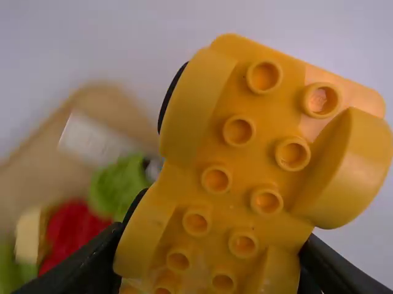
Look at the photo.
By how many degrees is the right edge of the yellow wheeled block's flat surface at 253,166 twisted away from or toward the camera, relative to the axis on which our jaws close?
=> toward by 7°
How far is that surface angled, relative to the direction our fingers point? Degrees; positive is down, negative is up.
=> -15
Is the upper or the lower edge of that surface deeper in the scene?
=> lower
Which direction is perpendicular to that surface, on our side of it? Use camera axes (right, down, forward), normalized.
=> [-0.15, 0.19, -0.97]
